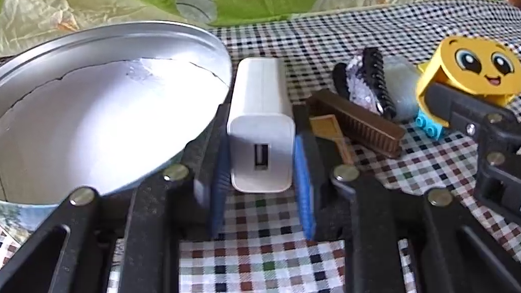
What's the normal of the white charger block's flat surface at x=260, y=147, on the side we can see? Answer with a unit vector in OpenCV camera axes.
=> [-0.02, 0.57, -0.82]
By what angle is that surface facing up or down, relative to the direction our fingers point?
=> up by 1°
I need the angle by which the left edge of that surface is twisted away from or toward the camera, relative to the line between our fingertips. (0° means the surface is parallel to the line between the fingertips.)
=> away from the camera by 2°
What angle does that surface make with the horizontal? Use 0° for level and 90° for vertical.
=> 81°
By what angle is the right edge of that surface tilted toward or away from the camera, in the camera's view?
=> toward the camera by 1°
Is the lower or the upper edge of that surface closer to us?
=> the upper edge
